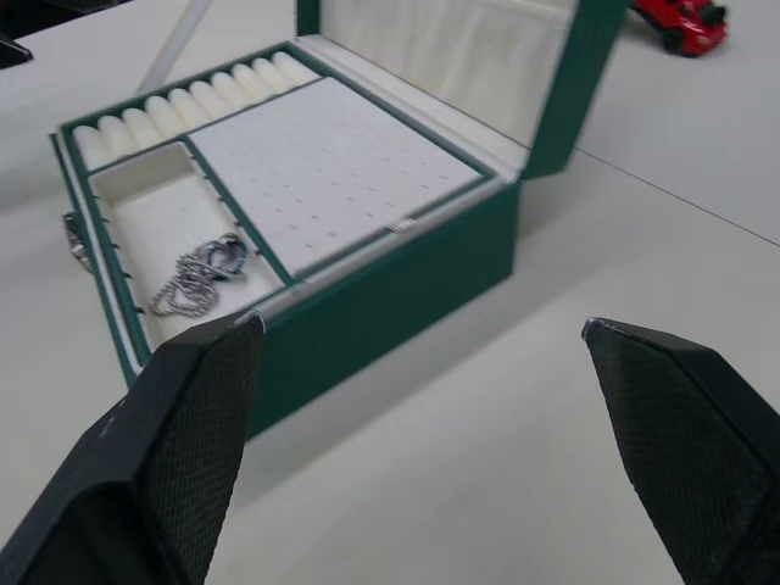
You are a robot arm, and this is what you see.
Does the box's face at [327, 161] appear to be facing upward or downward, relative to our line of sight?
Up

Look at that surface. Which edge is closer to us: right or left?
Right

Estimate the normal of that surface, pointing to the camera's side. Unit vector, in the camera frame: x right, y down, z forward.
[-0.13, -0.65, -0.75]

